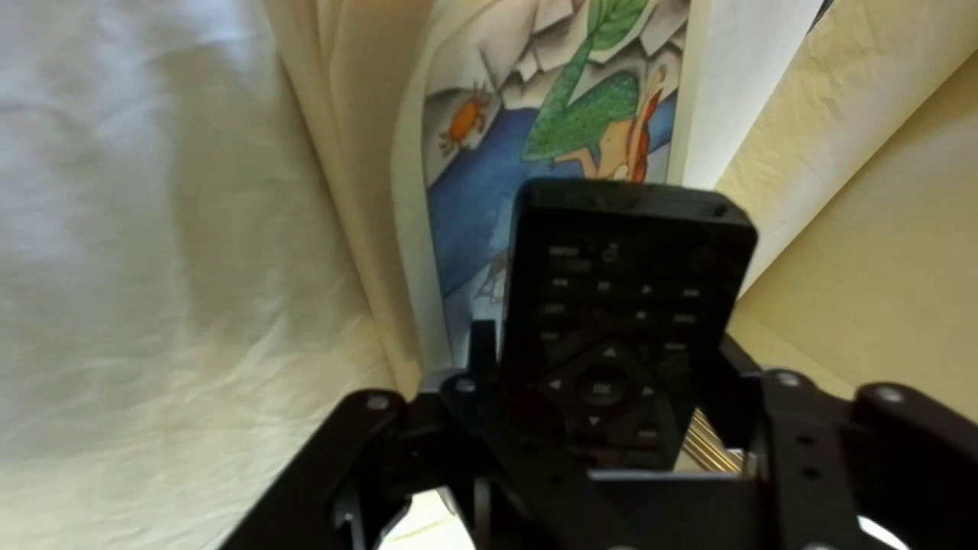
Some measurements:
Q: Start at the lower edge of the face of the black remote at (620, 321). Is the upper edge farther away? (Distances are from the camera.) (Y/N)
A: N
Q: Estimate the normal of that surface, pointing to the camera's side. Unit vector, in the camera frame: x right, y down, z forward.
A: x=0.02, y=0.40, z=-0.91
